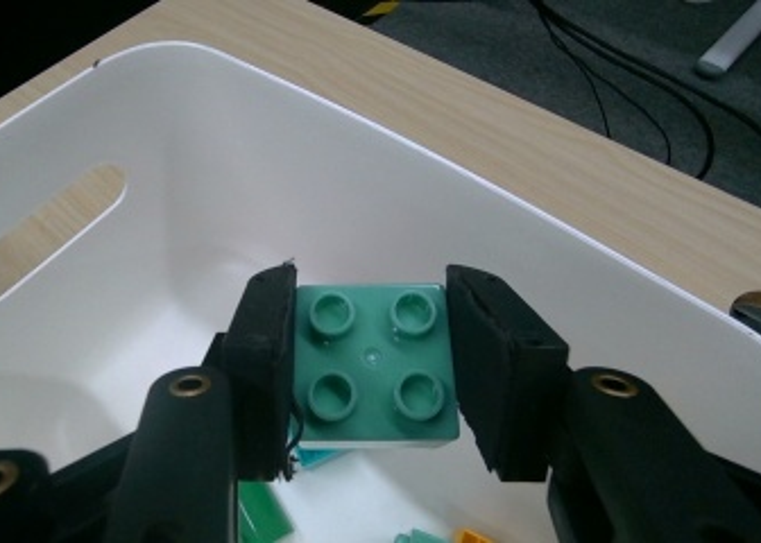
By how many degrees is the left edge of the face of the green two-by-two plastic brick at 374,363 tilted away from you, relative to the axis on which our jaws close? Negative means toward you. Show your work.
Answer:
Normal (right, down, forward): (0.08, -0.42, -0.90)
Line between the fingertips: (0.99, 0.01, 0.11)
Result: 2
